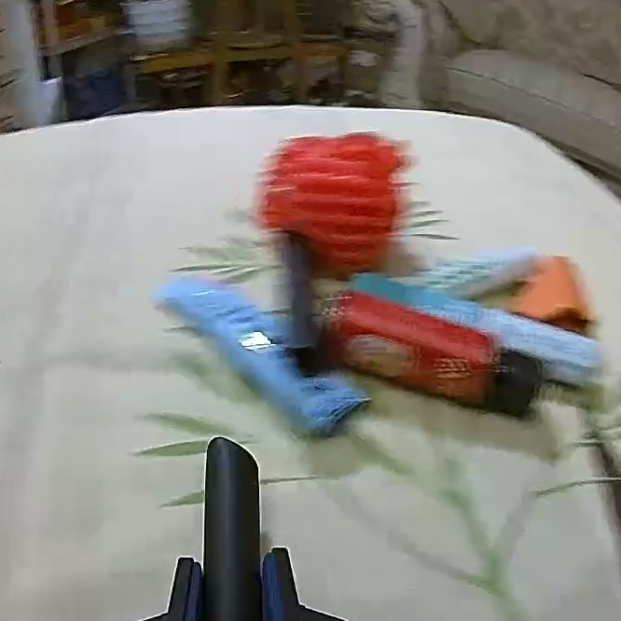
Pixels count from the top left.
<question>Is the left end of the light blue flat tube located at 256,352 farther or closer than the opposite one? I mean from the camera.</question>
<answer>farther</answer>
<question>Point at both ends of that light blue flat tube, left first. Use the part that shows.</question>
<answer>173,271 and 337,435</answer>
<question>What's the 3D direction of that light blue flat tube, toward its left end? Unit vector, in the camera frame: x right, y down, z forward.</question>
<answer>(-0.61, -0.51, 0.60)</answer>
